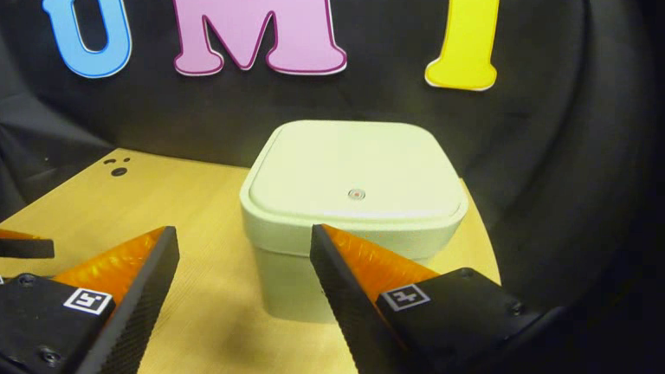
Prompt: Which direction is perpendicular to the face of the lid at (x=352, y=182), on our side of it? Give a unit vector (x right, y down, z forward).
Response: x=0.07, y=-0.77, z=-0.63

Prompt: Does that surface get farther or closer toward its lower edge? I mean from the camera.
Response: Closer

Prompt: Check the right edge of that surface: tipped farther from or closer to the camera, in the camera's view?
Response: Farther

